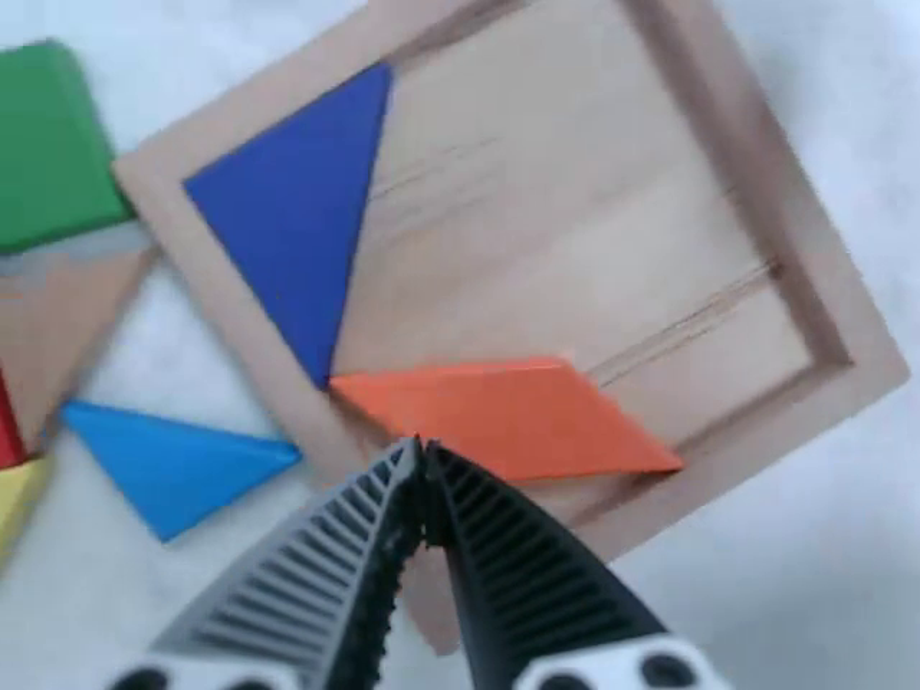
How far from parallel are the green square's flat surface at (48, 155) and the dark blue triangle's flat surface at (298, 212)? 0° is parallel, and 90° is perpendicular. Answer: 0 degrees.
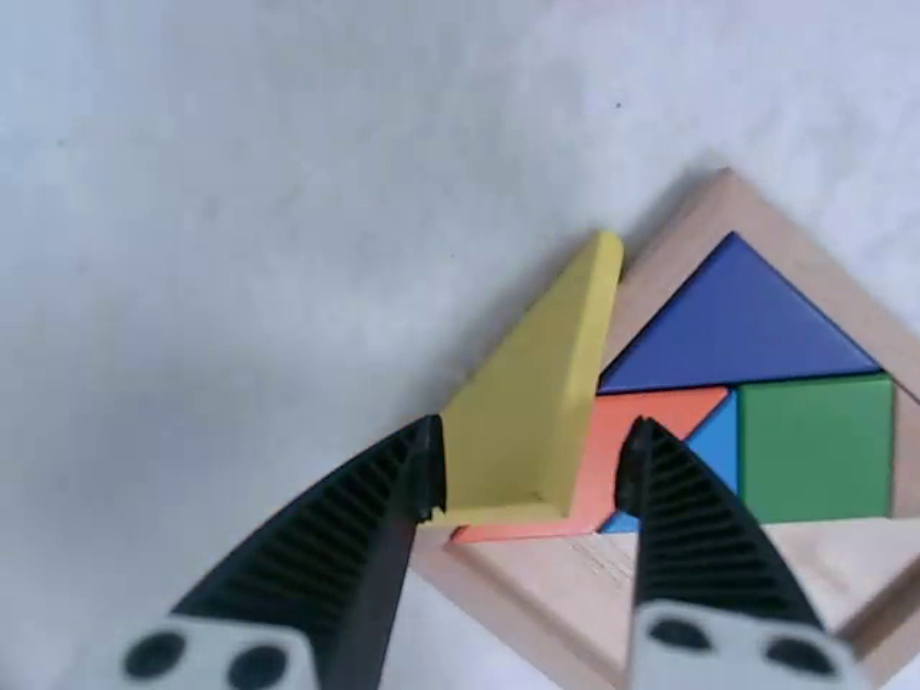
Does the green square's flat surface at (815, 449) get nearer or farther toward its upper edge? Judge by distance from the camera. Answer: Nearer.
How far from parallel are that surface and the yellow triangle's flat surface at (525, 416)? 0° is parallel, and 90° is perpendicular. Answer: 74 degrees.
